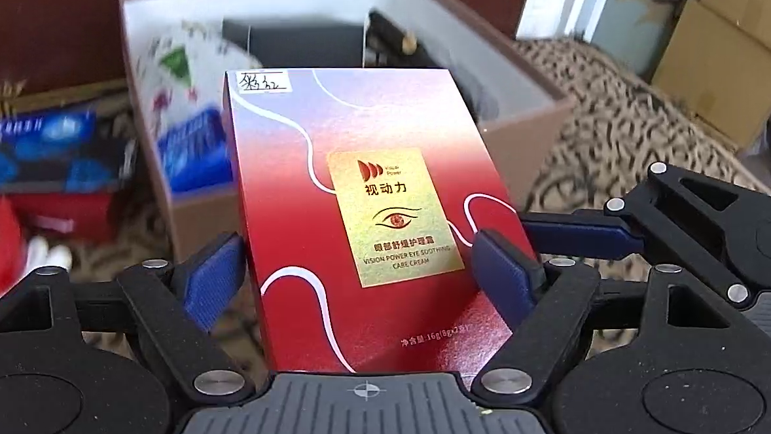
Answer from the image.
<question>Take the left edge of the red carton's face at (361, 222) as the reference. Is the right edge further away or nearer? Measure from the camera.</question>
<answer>further away</answer>
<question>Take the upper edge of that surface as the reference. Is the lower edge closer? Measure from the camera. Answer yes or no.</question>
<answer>yes</answer>
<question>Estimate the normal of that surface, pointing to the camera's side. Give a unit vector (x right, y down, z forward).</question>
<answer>[0.30, -0.44, -0.85]</answer>
